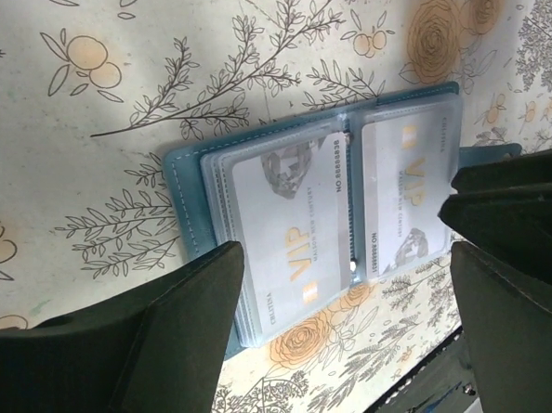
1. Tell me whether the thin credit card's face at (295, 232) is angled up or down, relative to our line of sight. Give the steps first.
Normal (right, down, forward): [0.53, 0.29, -0.79]
Result: down
